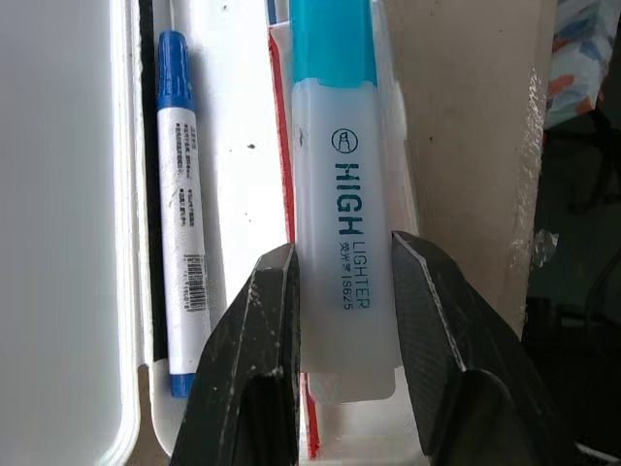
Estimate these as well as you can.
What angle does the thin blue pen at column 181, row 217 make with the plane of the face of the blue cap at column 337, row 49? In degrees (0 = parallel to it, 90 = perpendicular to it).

2°

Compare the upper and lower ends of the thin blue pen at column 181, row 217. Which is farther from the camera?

Upper

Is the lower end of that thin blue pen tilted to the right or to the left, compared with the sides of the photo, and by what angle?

3° right

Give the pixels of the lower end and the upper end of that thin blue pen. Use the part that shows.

column 192, row 396 and column 172, row 29

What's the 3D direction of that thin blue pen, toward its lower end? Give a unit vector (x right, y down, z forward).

(0.11, 0.98, -0.18)

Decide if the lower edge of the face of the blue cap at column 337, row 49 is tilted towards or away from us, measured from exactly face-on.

Towards

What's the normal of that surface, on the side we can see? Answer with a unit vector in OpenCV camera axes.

(0.04, -0.23, -0.97)

